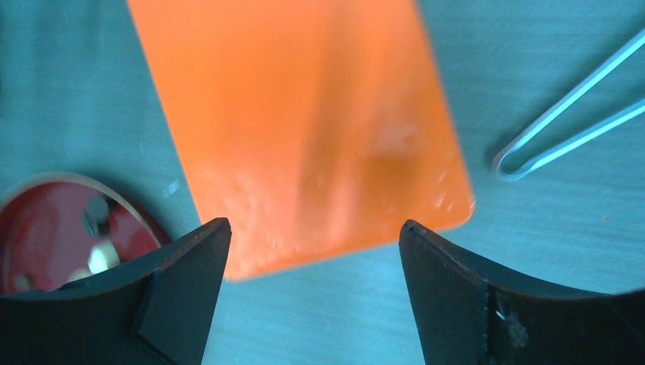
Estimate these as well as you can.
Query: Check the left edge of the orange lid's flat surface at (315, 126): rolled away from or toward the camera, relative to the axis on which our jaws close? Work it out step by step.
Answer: Normal (right, down, forward): x=-0.26, y=0.09, z=-0.96
Line between the fingertips: x=1.00, y=0.00, z=0.02
Result: away
